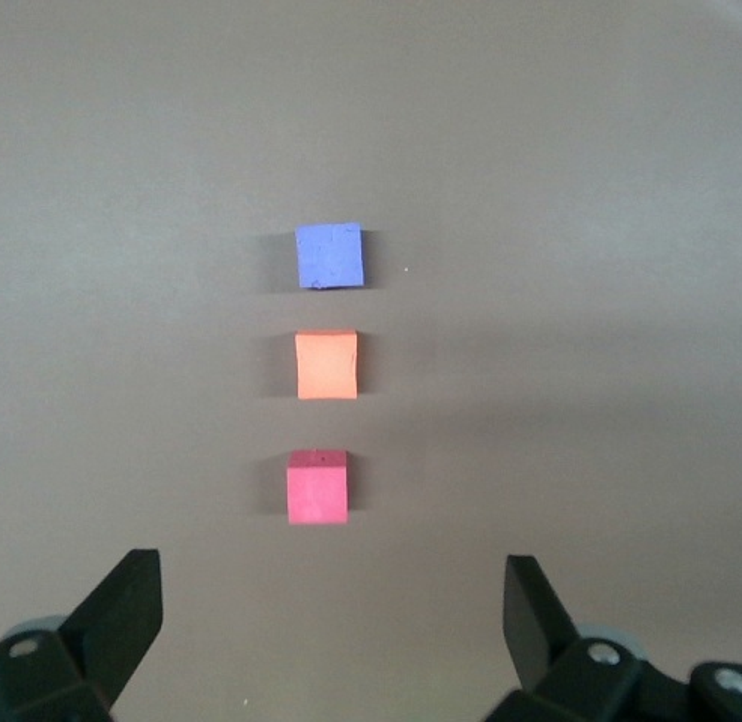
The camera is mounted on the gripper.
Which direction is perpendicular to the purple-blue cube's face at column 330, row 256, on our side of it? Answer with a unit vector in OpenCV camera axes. [0.05, 0.14, -0.99]
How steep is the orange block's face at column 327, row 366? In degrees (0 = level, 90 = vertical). 1 deg
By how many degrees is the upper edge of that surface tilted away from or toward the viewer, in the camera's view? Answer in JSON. {"direction": "toward", "degrees": 7}
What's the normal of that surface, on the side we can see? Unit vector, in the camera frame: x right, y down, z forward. [0.05, 0.12, -0.99]
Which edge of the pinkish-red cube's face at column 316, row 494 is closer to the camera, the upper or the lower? Upper
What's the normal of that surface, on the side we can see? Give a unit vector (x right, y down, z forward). [0.04, 0.13, -0.99]
